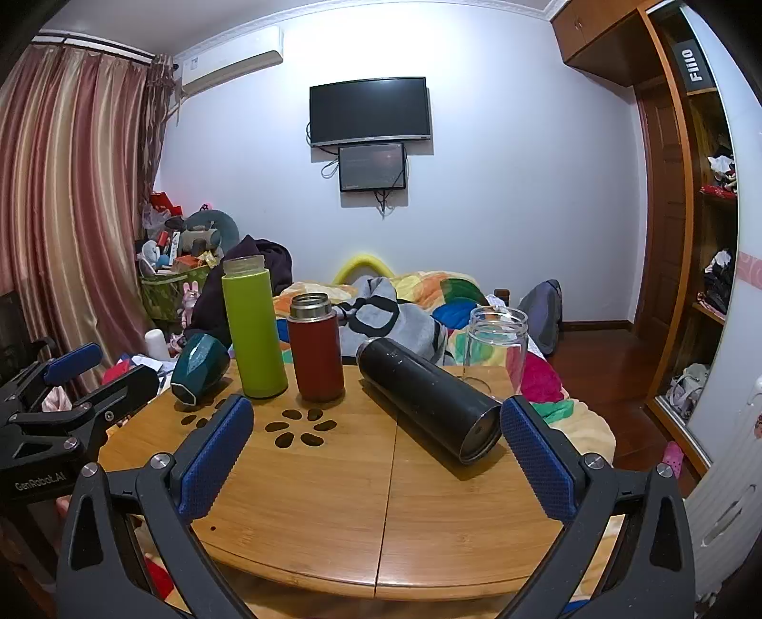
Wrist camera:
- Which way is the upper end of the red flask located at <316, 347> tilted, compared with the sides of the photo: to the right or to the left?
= left
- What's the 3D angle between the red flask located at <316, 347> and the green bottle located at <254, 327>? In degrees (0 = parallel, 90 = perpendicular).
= 1°
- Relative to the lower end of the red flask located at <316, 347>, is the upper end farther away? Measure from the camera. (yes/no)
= no
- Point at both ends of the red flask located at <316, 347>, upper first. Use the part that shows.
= <309, 293> and <325, 401>
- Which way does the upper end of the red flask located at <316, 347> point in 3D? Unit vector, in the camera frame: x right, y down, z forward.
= x=-0.07, y=-0.97, z=-0.25
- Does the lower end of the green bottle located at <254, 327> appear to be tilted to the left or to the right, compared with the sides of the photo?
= right
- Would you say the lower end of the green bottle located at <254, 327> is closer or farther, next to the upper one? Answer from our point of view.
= farther
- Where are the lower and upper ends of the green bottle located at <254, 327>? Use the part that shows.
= <269, 397> and <243, 257>
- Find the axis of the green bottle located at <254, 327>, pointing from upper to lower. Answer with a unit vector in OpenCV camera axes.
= x=0.06, y=0.96, z=0.26
